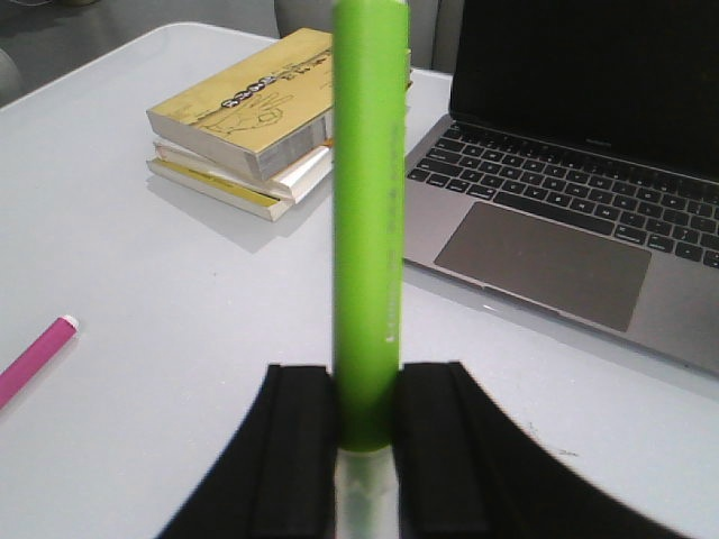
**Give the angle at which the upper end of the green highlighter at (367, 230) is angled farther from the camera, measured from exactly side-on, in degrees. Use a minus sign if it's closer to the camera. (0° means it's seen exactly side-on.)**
-15

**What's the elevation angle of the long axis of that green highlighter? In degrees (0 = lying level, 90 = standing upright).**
60°

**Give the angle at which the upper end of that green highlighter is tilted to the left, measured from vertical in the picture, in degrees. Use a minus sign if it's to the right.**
-2

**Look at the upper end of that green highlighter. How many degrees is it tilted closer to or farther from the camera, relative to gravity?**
farther from the camera by 29°

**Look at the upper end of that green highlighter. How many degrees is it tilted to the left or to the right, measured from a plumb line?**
to the right by 8°

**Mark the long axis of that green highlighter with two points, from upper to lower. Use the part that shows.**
(374, 0) and (361, 451)

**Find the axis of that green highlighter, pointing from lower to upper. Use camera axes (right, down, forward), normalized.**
[0.02, -0.96, -0.29]

